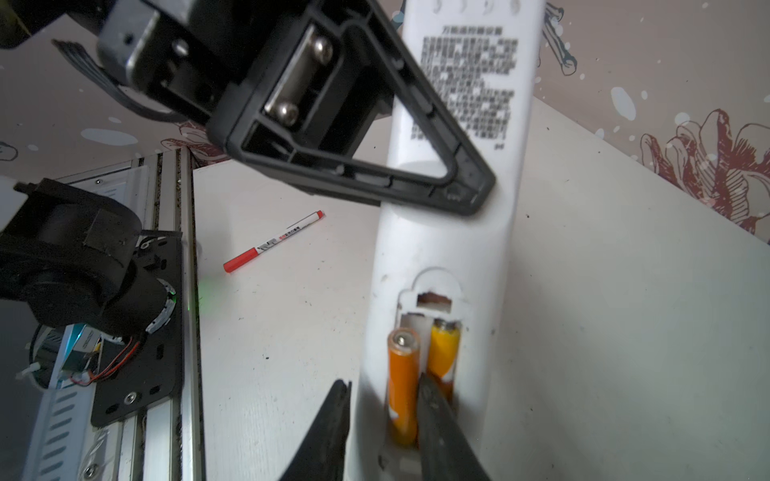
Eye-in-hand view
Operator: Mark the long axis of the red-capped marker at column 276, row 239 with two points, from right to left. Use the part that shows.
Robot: column 322, row 212 and column 224, row 270
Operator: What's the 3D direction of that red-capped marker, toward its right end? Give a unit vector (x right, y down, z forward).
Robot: [0.76, -0.51, 0.40]
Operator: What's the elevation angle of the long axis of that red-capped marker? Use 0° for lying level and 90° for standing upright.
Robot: 1°
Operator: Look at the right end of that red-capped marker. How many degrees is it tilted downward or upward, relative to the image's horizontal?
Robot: 30° up
